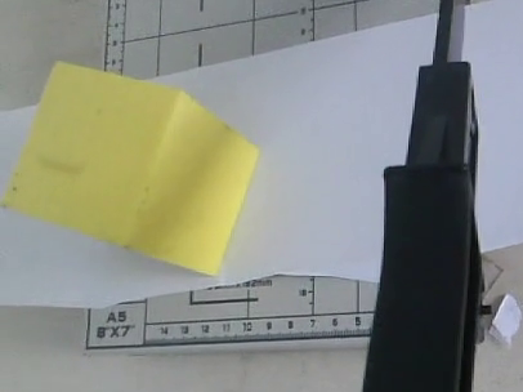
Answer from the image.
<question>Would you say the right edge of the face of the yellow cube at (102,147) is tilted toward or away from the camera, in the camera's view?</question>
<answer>toward the camera</answer>
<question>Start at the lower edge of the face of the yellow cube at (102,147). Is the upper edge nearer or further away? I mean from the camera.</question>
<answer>further away</answer>
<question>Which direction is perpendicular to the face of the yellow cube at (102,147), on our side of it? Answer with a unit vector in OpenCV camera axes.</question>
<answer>[-0.45, -0.27, -0.85]</answer>
